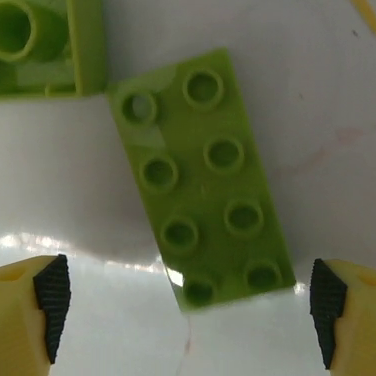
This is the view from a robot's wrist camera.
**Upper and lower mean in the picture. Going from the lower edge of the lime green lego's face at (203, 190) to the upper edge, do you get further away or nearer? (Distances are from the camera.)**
nearer

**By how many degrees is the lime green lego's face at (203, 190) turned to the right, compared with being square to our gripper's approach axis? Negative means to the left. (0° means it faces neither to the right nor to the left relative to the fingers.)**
-7

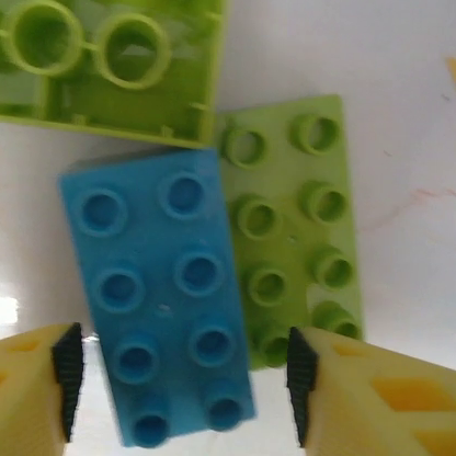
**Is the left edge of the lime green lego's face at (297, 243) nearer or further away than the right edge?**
nearer

